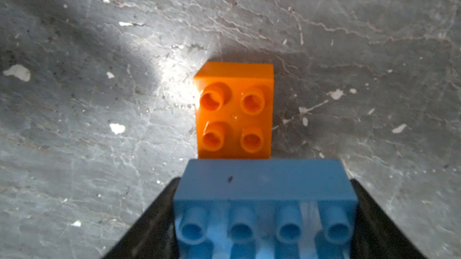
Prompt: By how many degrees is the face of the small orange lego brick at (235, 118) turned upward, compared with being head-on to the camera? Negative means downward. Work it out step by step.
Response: Normal (right, down, forward): (-0.12, 0.41, -0.91)
Result: -22

